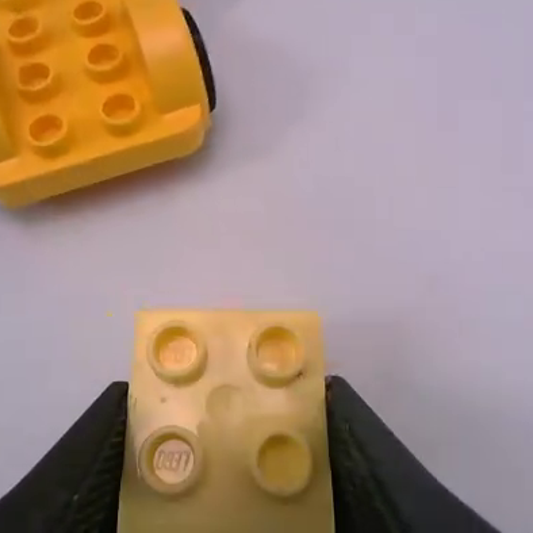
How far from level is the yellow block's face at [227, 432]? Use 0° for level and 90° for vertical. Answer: 4 degrees
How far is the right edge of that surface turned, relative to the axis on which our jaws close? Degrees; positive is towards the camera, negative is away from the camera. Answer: 0
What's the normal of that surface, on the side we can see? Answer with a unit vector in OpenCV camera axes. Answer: (0.06, -0.34, -0.94)
